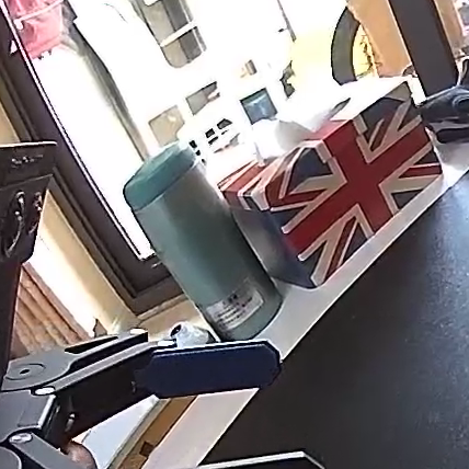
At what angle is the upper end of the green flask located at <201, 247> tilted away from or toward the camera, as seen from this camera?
16 degrees toward the camera
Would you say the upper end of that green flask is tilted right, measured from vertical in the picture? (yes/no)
no
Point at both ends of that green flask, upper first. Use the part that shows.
<150, 157> and <258, 334>
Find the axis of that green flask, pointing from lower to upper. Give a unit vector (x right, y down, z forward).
(-0.53, -0.80, -0.29)
